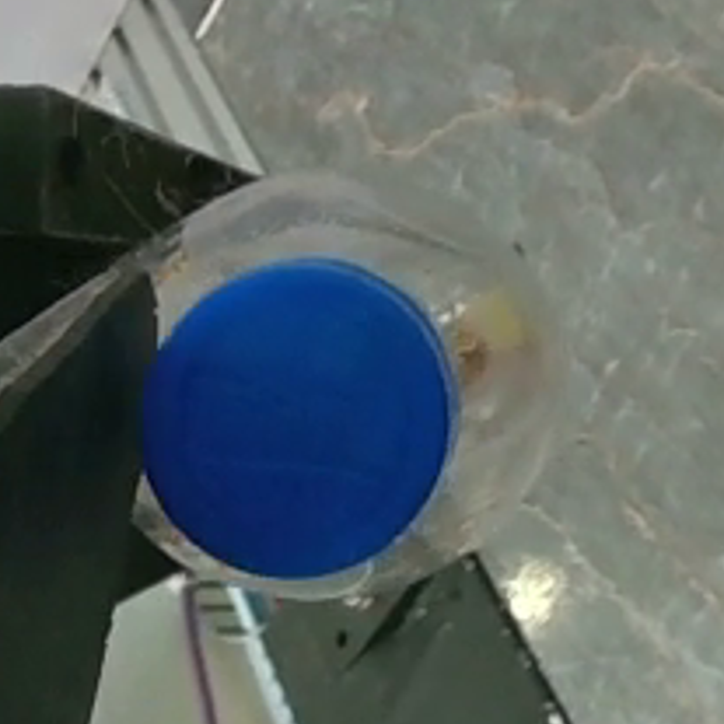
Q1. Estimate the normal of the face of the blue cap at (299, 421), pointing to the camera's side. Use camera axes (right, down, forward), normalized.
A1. x=-0.09, y=0.15, z=-0.99

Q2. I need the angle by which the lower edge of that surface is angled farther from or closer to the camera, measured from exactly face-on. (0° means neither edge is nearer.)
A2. Farther by 11 degrees

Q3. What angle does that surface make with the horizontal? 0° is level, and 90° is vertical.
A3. 49 degrees

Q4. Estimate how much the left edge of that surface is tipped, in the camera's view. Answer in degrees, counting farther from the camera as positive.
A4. 8

